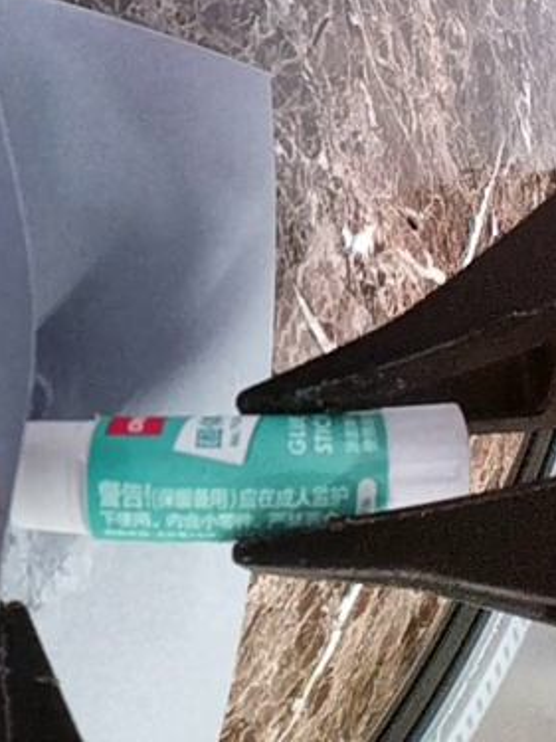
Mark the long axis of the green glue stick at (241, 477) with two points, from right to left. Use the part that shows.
(468, 449) and (12, 488)
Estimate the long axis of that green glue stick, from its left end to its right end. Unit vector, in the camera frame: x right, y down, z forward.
x=0.99, y=-0.11, z=-0.03
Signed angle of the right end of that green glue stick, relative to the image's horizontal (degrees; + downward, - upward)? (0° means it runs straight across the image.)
-5
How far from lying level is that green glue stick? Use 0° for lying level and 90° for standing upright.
50°
